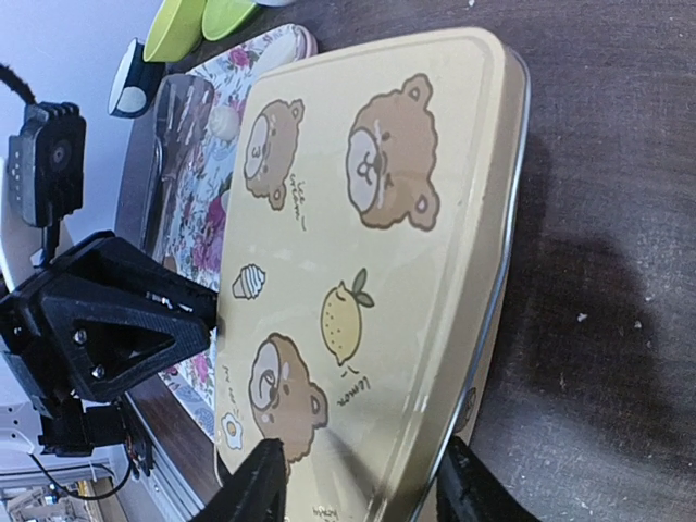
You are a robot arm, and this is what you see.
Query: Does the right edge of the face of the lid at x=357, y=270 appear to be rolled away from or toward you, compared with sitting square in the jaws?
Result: toward me
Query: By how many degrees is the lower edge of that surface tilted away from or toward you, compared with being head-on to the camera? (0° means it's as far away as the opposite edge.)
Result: 2 degrees toward me
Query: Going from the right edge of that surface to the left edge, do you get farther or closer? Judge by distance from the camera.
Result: farther
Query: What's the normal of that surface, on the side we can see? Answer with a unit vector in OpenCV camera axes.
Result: x=-0.72, y=-0.04, z=-0.69
